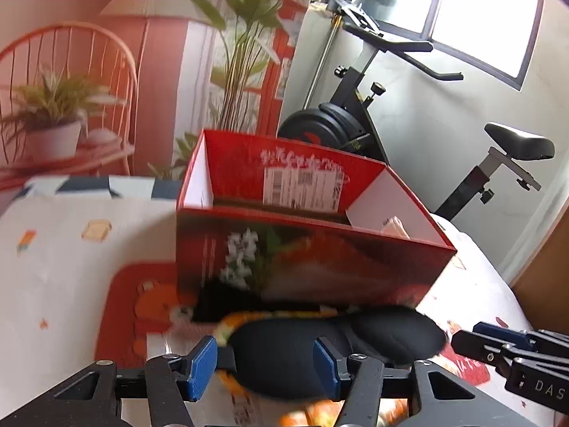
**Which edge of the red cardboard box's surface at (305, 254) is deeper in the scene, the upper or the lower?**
The lower edge

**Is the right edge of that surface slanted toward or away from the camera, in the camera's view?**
Away from the camera

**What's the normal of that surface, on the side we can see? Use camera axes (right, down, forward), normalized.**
[0.12, 0.53, -0.84]

